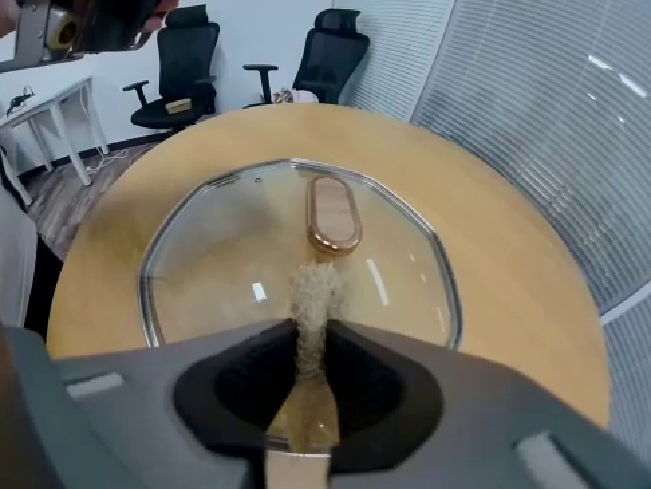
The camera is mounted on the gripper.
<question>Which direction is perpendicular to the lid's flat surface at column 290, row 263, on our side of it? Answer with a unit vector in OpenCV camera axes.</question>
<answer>[0.22, -0.57, -0.79]</answer>
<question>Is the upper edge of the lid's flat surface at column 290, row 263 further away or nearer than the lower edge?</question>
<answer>Further away.</answer>
